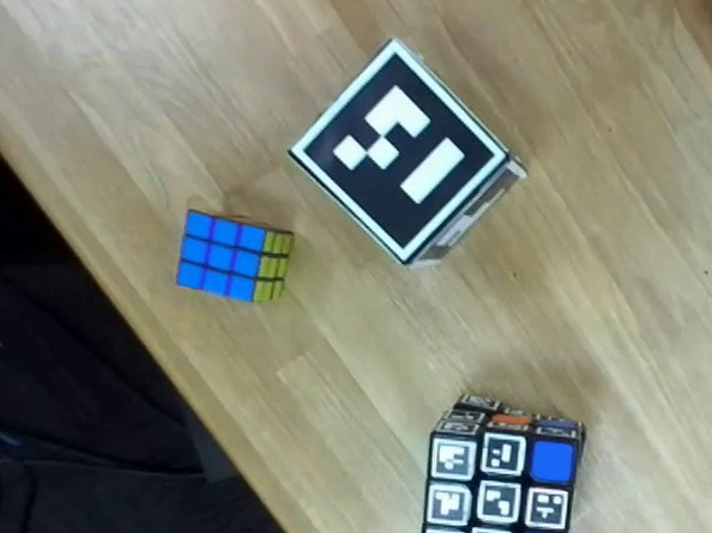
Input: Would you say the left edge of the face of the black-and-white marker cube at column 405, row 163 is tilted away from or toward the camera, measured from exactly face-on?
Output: Away from the camera.
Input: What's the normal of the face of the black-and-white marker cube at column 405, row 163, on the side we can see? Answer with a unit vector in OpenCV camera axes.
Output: x=-0.26, y=0.04, z=-0.97
